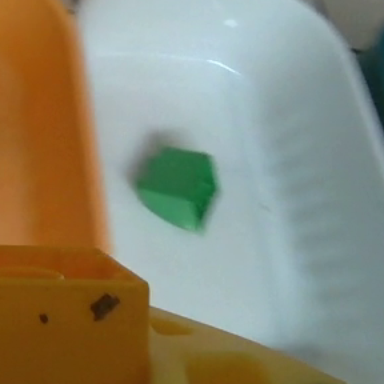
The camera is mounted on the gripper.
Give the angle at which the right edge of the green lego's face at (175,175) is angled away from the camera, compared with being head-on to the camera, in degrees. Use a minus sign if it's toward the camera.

-11

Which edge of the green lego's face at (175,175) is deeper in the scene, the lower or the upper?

upper

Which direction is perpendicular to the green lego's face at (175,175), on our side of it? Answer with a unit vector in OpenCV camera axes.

(-0.13, -0.52, -0.85)

